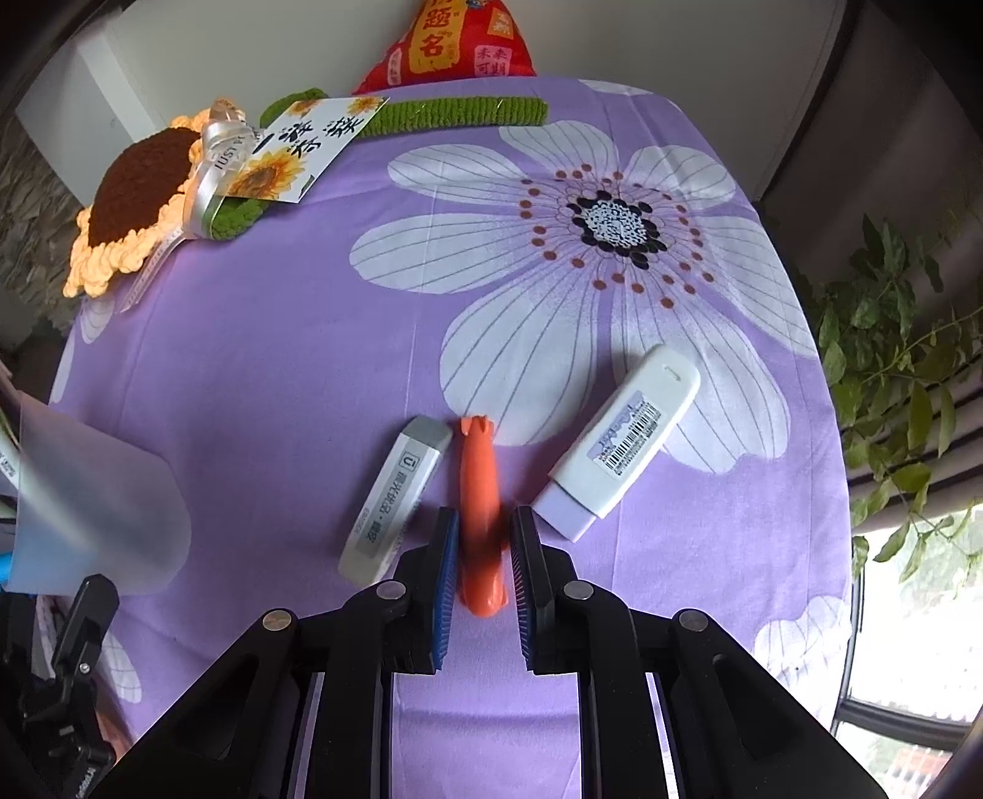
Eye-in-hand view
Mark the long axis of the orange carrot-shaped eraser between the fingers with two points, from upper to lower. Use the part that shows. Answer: [475, 415] and [485, 618]
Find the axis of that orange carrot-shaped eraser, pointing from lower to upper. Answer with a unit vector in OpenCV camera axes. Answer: x=-0.05, y=-0.93, z=0.36
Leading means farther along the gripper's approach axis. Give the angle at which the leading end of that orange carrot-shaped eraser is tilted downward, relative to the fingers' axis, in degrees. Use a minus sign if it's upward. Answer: -57
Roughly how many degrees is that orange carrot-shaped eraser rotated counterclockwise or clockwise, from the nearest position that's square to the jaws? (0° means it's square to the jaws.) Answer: 4 degrees CCW
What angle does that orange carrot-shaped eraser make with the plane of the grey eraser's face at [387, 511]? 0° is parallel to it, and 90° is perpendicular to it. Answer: 3 degrees
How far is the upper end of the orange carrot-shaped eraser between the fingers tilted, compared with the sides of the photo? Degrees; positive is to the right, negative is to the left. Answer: -3
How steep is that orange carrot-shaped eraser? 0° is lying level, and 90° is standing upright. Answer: 1 degree
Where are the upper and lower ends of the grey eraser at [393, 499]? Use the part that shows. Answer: [434, 414] and [354, 585]
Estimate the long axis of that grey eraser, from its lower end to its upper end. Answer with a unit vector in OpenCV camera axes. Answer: x=0.40, y=-0.87, z=0.29
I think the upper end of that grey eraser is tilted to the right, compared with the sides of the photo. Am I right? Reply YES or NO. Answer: YES
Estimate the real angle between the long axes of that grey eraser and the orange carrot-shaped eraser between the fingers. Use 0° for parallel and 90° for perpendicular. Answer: 27 degrees
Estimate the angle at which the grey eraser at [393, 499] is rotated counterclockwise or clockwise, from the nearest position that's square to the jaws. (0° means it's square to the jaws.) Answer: 27 degrees CW
